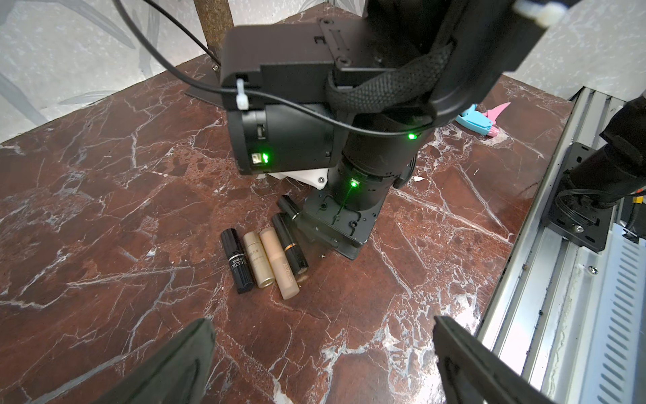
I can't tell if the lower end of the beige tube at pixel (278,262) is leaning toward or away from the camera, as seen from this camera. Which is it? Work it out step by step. Ends: lower (291,297); upper (265,228)
Axis, upper to lower (right, down, forward): [0.45, 0.76, -0.47]
Result: Toward
